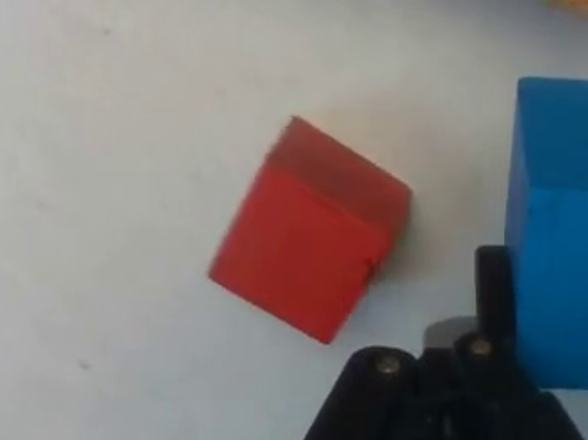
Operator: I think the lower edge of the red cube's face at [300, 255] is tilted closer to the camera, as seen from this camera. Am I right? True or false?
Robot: false
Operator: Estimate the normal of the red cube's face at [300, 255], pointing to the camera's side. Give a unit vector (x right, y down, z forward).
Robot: (-0.19, 0.39, -0.90)
